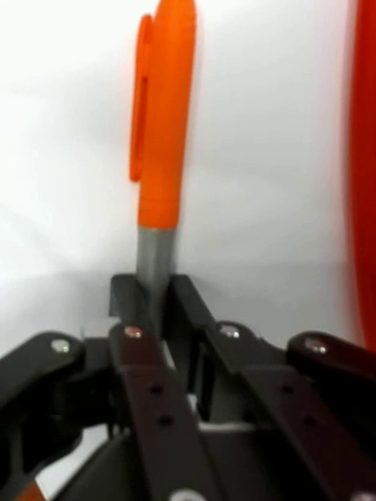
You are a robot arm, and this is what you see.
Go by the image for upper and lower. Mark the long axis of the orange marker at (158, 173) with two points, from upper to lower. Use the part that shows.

(167, 0) and (151, 331)

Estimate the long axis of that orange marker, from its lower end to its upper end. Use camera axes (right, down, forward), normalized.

x=0.06, y=-0.94, z=-0.32

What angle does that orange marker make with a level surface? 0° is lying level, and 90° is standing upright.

1 degree

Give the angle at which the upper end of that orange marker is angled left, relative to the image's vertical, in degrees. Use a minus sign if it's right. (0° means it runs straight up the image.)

-3

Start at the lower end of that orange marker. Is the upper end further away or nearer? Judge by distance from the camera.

nearer

